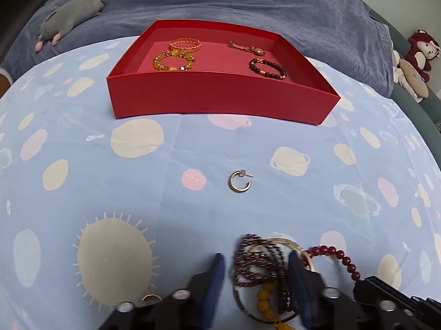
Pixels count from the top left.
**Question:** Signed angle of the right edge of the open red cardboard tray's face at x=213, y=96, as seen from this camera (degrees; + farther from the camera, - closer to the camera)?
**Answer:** 5

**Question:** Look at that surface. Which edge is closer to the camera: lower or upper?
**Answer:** The upper edge.

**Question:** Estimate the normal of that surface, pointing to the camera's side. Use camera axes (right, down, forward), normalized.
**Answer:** [0.12, 0.82, -0.55]

